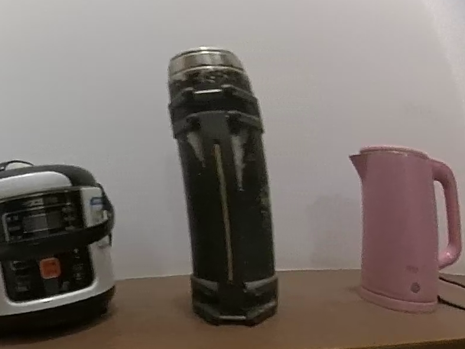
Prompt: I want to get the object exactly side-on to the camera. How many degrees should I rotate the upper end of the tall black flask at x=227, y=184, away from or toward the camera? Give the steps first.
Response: Ends: upper x=200, y=48; lower x=236, y=324
Axis, lower to upper (right, down, forward): x=-0.09, y=-0.99, z=0.09
Result: Turn it 4 degrees toward the camera

